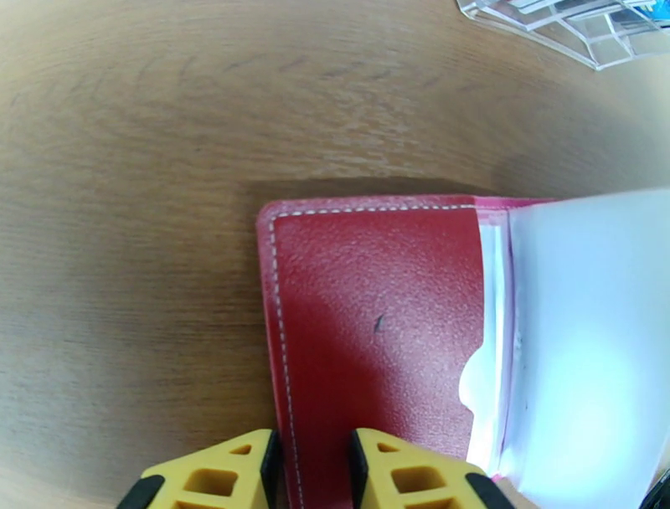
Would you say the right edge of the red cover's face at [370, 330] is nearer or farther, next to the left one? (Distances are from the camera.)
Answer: Farther.
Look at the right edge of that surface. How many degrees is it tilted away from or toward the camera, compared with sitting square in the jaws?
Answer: 7° away.
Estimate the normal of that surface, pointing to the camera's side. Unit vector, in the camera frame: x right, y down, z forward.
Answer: x=0.17, y=0.00, z=-0.99
